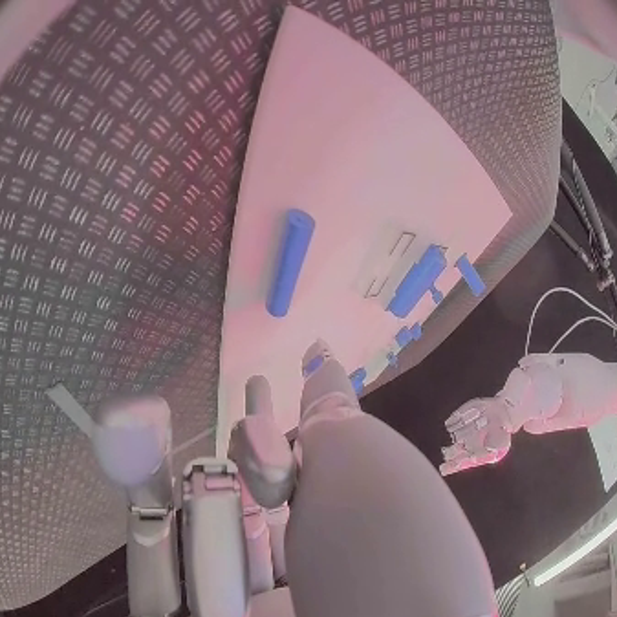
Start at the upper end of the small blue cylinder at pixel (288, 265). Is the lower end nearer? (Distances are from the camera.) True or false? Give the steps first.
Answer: Ends: lower (275, 317); upper (304, 212)
Axis, upper to lower (right, down, forward): (-0.32, 0.70, 0.63)
Result: false
